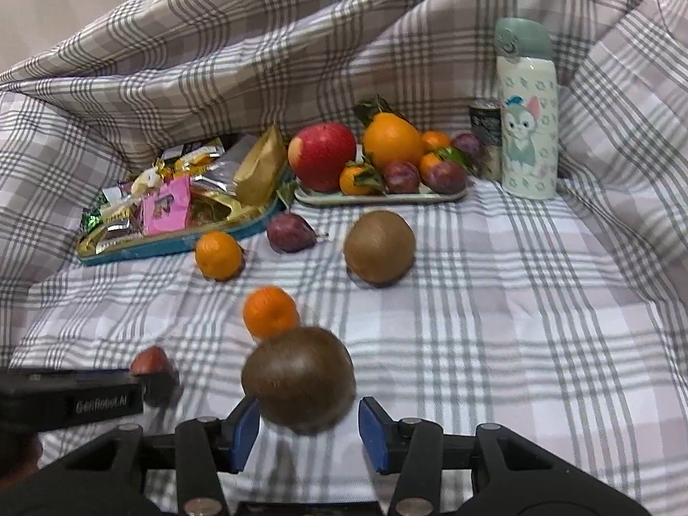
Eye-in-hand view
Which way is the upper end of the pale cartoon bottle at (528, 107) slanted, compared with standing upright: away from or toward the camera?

away

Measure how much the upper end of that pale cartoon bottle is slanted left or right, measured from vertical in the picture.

left by 4 deg

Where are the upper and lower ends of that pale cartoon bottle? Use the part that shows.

(516, 18) and (529, 199)

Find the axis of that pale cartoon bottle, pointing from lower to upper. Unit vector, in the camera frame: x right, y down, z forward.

[-0.16, -0.87, -0.46]

